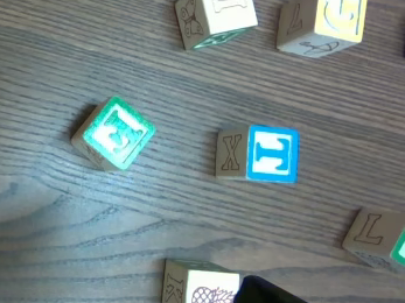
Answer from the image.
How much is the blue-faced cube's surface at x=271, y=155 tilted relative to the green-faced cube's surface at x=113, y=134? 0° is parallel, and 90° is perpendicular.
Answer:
2°
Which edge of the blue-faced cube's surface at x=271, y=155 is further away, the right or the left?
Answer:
the right edge
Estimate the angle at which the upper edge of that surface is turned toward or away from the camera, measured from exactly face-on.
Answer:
5° away from the camera
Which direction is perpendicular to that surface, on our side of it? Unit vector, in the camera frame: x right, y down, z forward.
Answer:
[0.49, -0.08, -0.87]
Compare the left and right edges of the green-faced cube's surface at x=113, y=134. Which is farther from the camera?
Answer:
the right edge
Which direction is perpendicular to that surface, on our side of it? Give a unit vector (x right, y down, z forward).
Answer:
[0.47, -0.06, -0.88]
